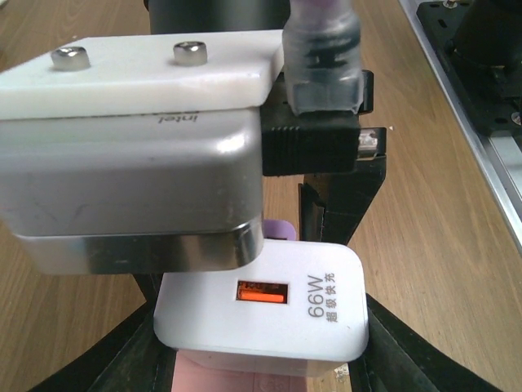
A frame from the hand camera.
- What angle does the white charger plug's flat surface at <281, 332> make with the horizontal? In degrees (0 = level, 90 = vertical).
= 2 degrees
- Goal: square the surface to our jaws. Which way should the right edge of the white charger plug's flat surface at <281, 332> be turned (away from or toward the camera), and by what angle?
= Turn it 2 degrees away from the camera
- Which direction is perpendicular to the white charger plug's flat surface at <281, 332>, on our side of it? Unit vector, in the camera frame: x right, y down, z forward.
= (-0.04, -0.49, -0.87)
